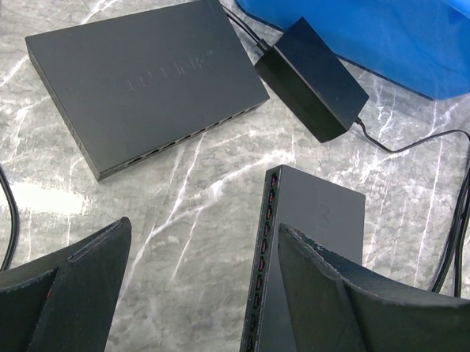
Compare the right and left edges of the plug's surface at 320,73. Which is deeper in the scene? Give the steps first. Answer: Normal (right, down, forward): [0.46, -0.21, -0.86]
Result: Right.
